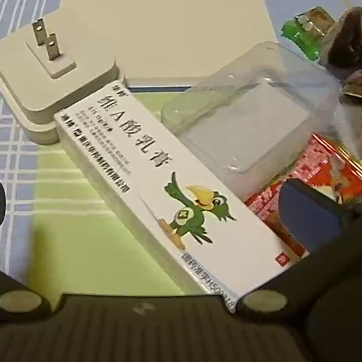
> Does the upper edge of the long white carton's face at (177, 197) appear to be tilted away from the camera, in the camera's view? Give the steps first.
Normal (right, down, forward): x=0.07, y=-0.45, z=-0.89
Result: yep
